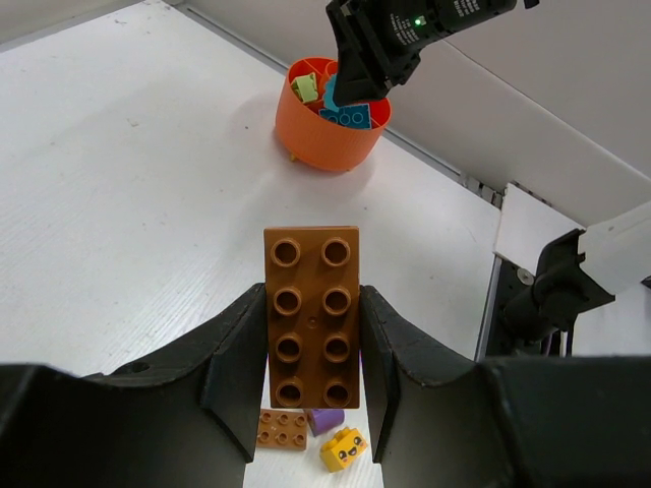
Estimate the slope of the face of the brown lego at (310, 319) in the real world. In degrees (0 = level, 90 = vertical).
40 deg.
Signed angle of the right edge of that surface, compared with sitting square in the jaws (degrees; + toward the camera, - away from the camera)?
3
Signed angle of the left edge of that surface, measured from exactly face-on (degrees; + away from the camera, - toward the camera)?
6
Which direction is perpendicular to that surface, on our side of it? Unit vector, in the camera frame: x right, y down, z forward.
x=-0.06, y=-0.05, z=-1.00
